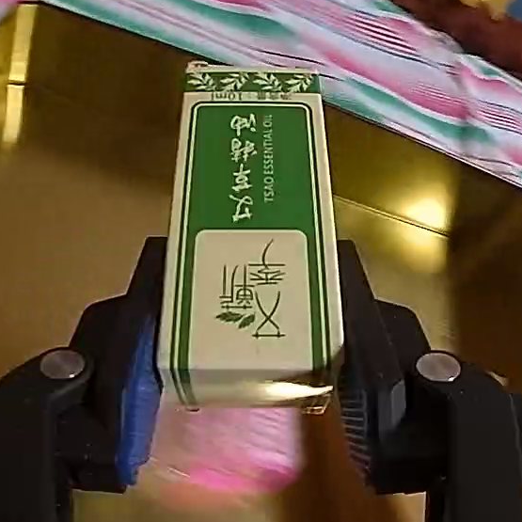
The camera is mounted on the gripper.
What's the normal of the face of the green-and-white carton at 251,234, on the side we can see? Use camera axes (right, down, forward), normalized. (0.00, -0.45, -0.89)
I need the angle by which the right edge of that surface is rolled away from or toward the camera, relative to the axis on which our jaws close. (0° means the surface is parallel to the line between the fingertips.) 2° toward.
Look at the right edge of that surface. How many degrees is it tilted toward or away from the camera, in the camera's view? 1° toward.
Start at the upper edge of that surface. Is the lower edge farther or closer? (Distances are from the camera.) Closer.
